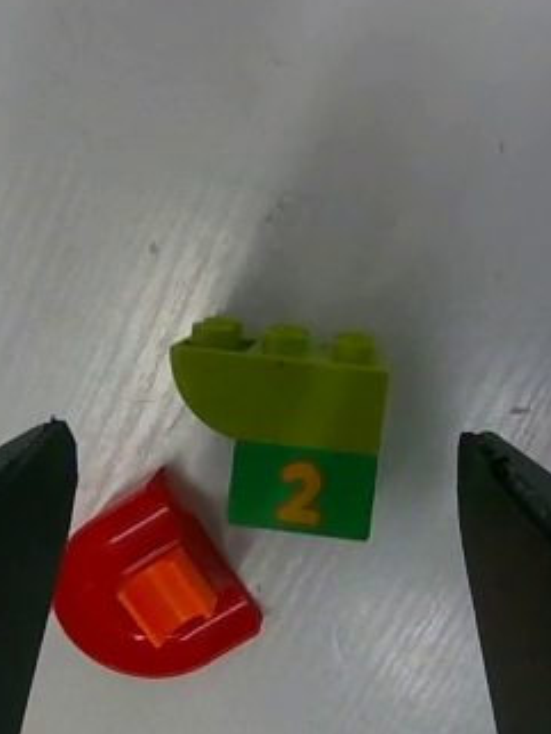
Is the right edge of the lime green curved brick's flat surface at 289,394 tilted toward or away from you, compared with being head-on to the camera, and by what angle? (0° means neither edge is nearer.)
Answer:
4° toward me
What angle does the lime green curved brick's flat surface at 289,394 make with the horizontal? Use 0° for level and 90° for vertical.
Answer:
2°
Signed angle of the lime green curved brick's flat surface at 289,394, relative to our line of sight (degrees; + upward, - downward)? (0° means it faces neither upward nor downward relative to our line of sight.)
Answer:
-12
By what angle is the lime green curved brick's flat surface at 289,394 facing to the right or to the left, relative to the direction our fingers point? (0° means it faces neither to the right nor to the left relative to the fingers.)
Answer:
4° to the left
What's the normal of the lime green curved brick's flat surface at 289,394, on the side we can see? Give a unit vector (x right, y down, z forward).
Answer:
x=-0.09, y=0.17, z=-0.98
